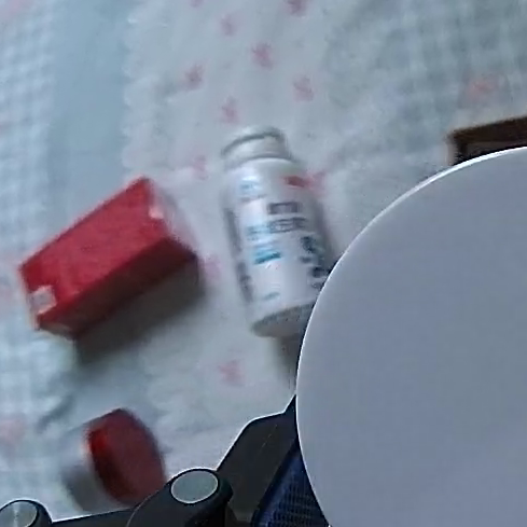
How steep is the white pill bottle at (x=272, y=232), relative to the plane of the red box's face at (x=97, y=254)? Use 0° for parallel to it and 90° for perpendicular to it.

5°

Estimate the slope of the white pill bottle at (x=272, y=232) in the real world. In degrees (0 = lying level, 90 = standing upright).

3°

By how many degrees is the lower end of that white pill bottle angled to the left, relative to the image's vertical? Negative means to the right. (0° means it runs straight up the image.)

-10

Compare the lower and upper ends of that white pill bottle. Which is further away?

upper

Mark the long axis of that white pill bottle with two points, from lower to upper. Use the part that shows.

(x=293, y=336) and (x=255, y=127)

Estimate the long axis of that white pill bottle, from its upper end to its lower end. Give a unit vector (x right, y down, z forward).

[0.17, 0.92, -0.35]

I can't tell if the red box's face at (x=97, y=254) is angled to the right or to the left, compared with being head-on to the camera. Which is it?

left

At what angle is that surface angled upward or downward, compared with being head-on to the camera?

up by 15°

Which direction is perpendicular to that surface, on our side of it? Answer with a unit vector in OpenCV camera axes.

[-0.29, -0.21, -0.93]

